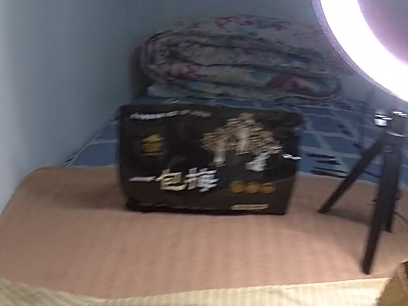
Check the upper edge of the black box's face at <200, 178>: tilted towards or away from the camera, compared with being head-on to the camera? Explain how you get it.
Normal (right, down, forward): [-0.04, 0.21, -0.98]
Result: towards
